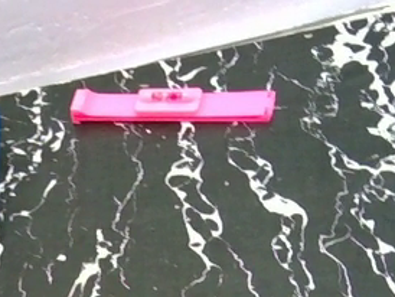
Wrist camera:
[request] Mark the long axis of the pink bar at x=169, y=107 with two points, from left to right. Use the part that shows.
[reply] x=71, y=108 and x=275, y=105
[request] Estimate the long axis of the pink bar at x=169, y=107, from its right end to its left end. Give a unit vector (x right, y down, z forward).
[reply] x=-0.99, y=-0.05, z=0.12
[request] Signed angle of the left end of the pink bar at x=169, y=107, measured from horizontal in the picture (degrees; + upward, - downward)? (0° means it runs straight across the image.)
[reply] -1
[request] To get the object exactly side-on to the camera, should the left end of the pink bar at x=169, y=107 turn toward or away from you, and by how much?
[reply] Turn it toward me by 10 deg.
